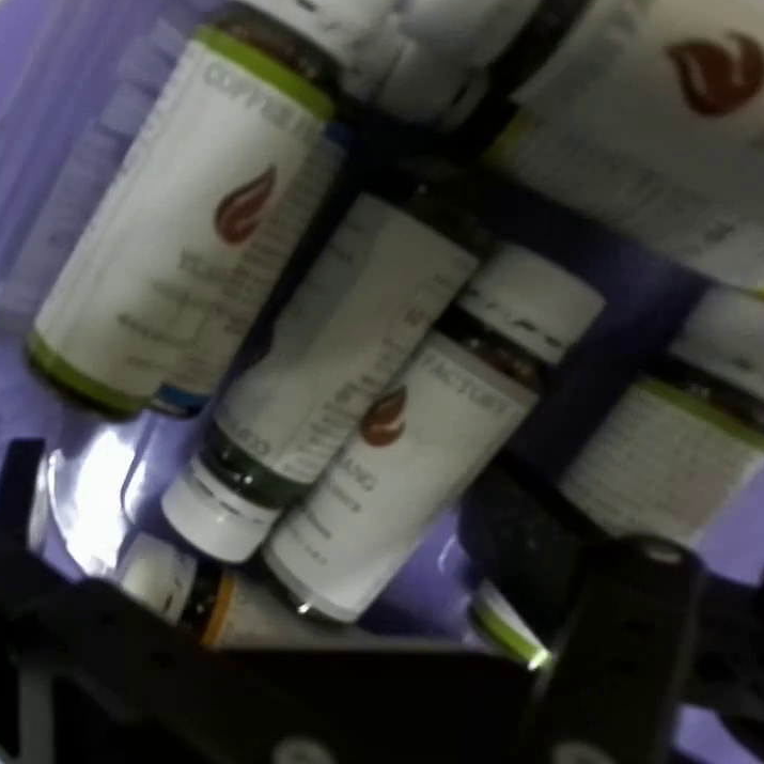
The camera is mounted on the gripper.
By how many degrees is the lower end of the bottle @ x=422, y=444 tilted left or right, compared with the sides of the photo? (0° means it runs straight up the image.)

39° left.

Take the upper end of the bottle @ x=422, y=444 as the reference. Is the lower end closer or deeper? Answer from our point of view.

Deeper.

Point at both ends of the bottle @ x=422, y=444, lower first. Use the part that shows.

x=293, y=603 and x=562, y=269

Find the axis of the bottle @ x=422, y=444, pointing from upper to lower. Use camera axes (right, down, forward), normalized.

x=-0.58, y=0.81, z=0.13

